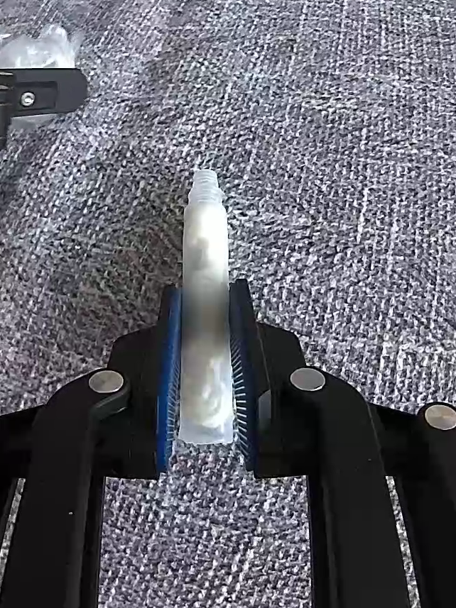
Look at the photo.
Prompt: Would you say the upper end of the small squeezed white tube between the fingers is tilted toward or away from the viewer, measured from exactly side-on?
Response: Away

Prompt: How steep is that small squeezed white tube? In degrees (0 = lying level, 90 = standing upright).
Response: 0 degrees

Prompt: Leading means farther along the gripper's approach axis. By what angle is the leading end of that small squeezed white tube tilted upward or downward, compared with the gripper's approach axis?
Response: 43 degrees up

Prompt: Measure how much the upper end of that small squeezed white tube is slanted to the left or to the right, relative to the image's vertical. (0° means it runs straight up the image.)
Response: 1 degree left

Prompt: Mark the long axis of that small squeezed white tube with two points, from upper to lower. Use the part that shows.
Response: (203,169) and (207,443)

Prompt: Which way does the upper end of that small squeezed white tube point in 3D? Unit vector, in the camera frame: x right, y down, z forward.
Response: x=-0.04, y=-0.95, z=0.30

